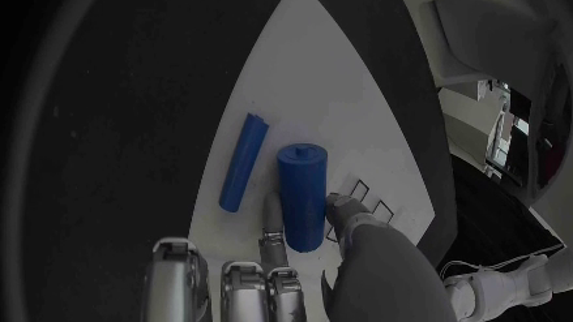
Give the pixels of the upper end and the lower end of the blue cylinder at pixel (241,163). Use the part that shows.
(259,117) and (227,211)
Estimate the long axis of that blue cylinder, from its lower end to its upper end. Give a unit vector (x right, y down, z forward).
(0.45, -0.88, -0.11)
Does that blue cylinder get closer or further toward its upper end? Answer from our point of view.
closer
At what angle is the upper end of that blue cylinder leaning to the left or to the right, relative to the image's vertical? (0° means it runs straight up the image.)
right by 19 deg
